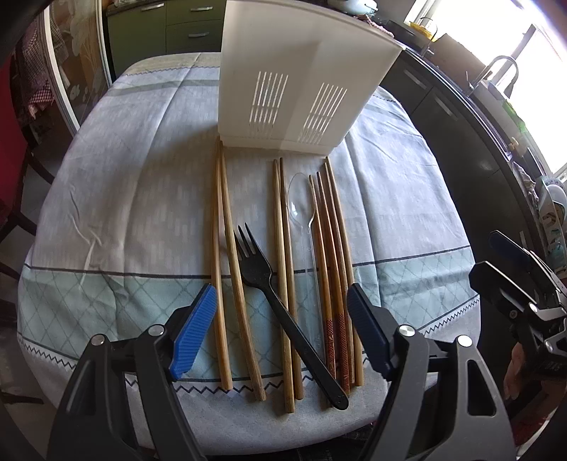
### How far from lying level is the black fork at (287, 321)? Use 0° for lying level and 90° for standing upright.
14 degrees.

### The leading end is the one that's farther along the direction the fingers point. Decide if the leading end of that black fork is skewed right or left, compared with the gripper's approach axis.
Left.

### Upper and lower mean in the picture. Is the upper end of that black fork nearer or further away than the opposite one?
Further away.

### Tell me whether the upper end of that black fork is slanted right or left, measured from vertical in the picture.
Left.

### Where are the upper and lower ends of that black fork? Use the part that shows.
(234, 228) and (344, 409)

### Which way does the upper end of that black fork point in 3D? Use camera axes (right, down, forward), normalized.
(-0.50, -0.73, 0.47)

